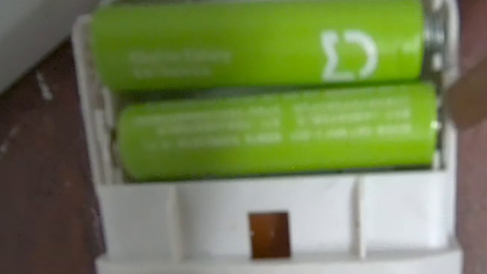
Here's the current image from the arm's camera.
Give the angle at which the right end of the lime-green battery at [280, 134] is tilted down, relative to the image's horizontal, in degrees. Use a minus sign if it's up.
-5
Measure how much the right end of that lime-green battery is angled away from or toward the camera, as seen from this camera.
toward by 7°
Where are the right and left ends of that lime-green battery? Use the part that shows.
[438, 121] and [117, 148]
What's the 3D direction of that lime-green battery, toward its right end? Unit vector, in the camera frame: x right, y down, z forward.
(0.98, -0.09, -0.18)
